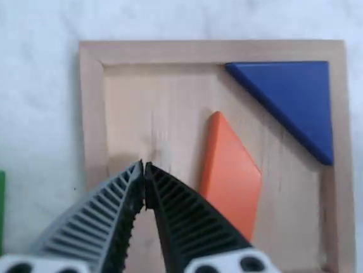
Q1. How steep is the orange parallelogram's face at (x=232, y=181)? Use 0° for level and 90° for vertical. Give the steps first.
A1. Normal (right, down, forward): (0.23, 0.05, -0.97)
Up: (0.20, 0.03, -0.98)
Result: 2 deg

